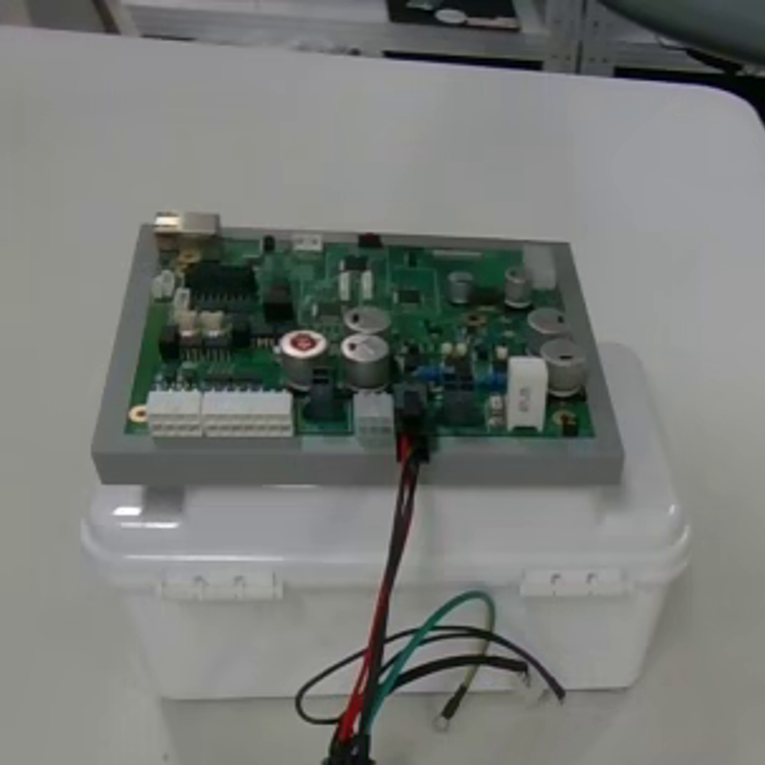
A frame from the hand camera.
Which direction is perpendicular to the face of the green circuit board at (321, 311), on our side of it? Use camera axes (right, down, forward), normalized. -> x=-0.03, y=-0.83, z=-0.56
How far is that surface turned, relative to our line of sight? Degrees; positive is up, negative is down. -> 59
